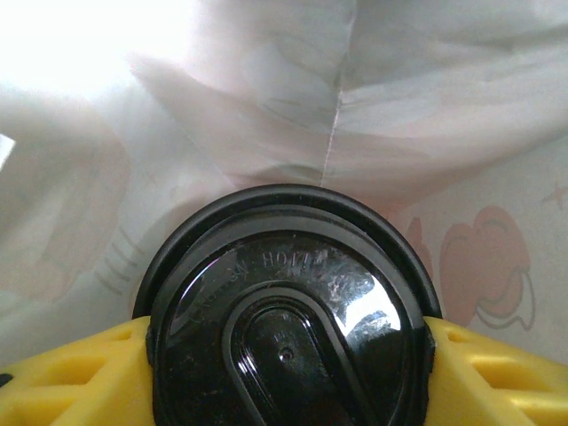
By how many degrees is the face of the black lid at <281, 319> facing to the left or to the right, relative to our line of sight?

right by 2°

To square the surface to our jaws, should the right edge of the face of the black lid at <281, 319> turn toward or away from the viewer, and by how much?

turn it toward the viewer by 3°

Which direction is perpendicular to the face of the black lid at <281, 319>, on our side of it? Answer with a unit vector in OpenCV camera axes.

[0.04, -0.11, -0.99]

